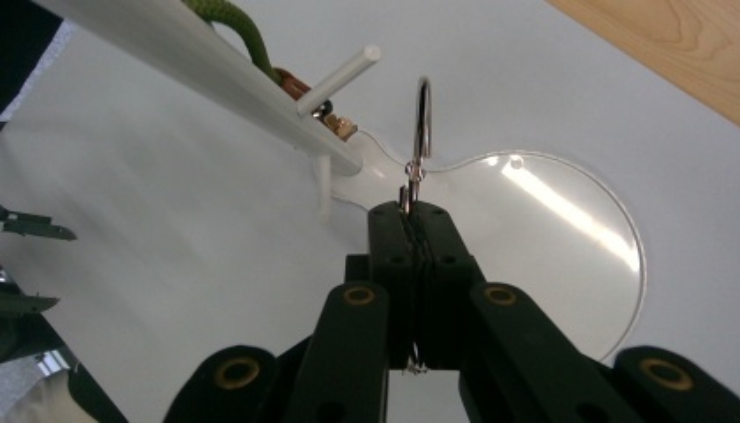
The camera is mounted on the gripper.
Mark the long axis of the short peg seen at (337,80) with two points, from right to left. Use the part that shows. (379,48) and (297,111)
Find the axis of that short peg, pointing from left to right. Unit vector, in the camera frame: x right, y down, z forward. (0.67, -0.24, -0.70)
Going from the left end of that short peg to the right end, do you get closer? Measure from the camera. yes
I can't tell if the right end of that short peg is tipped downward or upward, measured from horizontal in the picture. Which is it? up
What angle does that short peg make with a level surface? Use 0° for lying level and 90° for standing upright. 33 deg
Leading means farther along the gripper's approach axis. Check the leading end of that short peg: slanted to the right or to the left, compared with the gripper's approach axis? left
